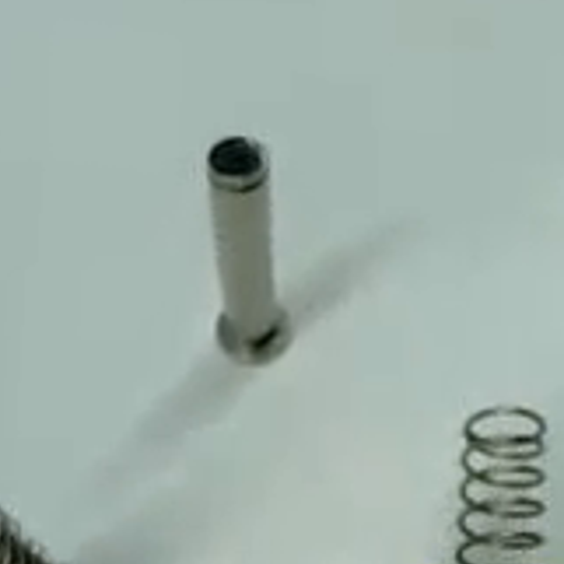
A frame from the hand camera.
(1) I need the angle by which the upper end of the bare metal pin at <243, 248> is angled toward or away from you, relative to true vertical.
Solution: 0 deg
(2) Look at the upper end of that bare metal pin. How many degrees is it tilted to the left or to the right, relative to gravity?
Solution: left by 1 deg
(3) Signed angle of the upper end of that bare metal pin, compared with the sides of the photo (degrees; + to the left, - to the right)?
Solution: 5
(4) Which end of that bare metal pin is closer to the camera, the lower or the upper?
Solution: upper
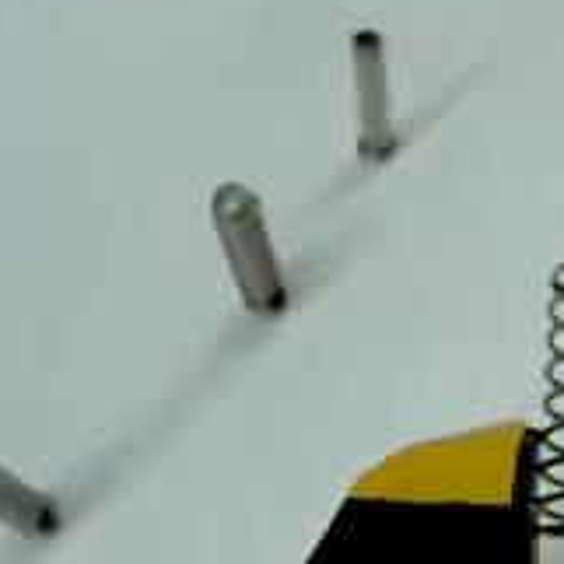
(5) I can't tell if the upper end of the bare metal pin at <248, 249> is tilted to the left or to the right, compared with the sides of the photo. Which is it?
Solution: left
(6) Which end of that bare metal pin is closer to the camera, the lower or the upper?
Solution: upper
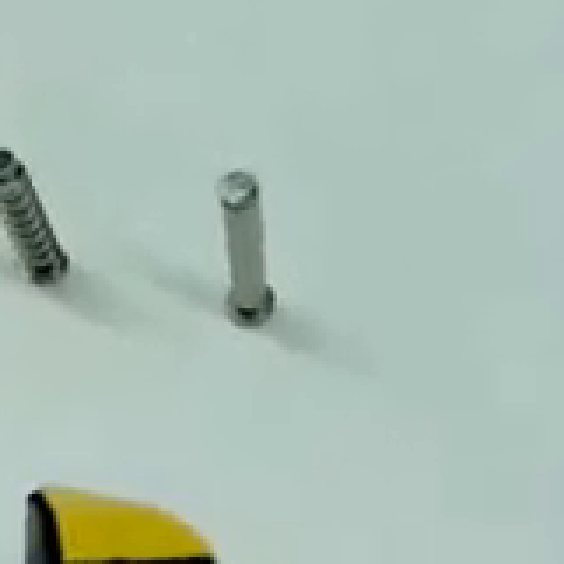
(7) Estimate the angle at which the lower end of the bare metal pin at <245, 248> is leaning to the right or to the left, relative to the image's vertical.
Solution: right by 6 deg
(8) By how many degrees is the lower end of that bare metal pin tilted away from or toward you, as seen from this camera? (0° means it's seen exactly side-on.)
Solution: away by 53 deg
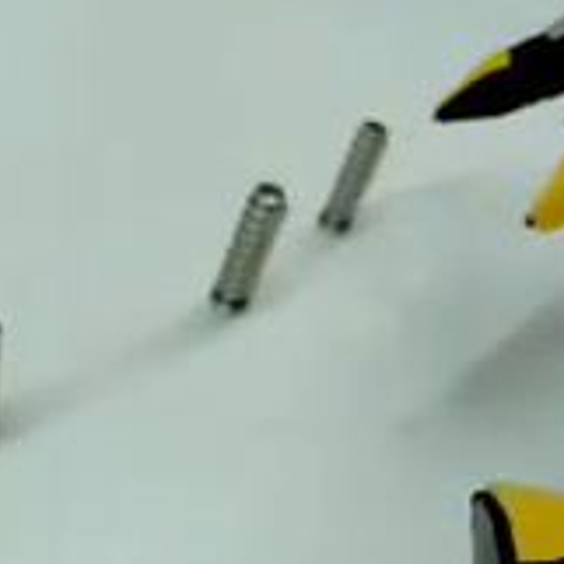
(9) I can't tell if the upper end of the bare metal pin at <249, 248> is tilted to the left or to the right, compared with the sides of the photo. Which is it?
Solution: right
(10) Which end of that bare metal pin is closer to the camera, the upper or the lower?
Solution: upper
